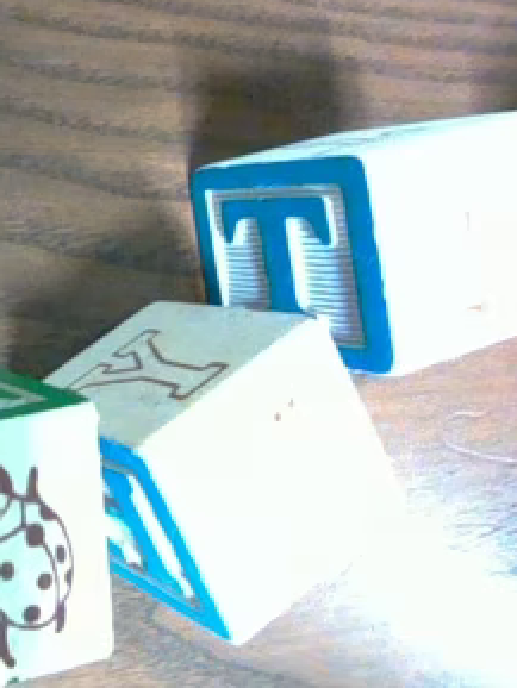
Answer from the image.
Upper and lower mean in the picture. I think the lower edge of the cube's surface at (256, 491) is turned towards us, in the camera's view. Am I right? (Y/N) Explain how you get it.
Normal (right, down, forward): (0.71, 0.09, -0.70)
Result: N

